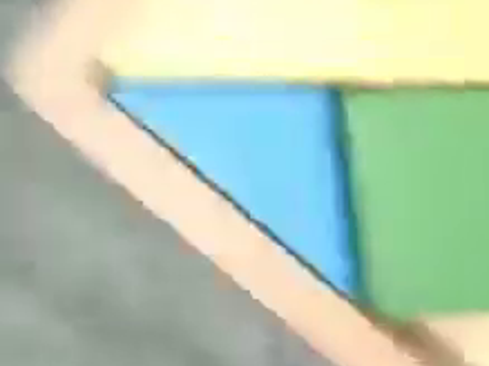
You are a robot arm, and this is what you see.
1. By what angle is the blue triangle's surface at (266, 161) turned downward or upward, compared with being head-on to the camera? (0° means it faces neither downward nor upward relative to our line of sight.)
Down by 9 degrees
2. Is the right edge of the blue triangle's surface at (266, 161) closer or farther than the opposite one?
Closer
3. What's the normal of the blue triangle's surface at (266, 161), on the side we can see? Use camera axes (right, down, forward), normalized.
x=-0.40, y=0.17, z=-0.90
